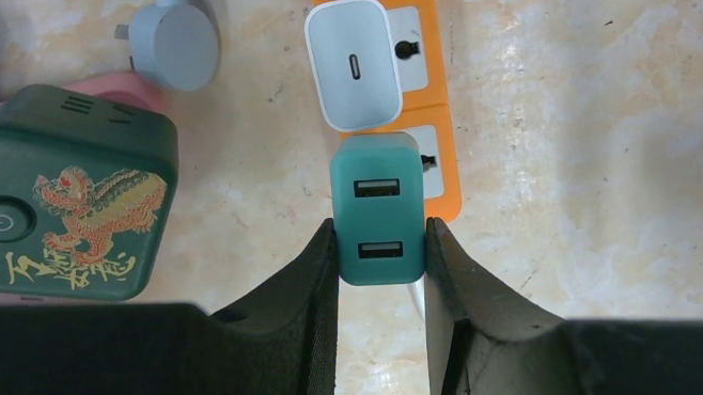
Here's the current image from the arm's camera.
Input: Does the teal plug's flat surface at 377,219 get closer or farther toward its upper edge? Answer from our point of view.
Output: Closer
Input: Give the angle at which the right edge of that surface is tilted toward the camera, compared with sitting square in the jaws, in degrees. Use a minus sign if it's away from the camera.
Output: -1
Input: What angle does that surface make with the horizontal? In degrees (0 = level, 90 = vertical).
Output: 7°
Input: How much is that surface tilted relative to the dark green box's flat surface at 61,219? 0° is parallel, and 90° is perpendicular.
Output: 25°
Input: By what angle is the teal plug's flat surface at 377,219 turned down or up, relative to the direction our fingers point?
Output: 40° up
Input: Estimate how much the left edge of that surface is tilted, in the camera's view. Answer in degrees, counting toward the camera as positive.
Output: 0
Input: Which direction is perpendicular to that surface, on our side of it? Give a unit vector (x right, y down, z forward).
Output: [-0.05, 0.24, -0.97]
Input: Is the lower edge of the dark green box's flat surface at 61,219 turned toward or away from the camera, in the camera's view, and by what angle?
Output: 27° away
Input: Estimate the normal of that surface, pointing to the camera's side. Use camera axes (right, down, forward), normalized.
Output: [0.32, 0.42, -0.85]
